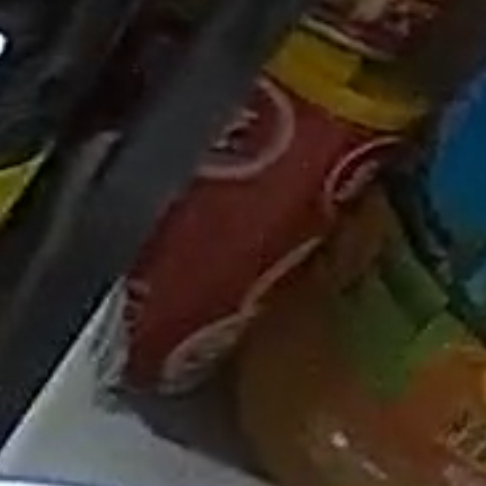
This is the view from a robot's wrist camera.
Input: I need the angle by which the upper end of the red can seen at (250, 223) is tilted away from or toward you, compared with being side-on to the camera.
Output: Toward me by 24 deg
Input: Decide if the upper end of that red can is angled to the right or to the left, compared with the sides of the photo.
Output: To the right
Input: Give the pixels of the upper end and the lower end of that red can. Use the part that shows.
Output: (368, 60) and (132, 387)
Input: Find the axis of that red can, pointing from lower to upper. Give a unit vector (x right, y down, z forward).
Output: [0.53, -0.74, -0.42]
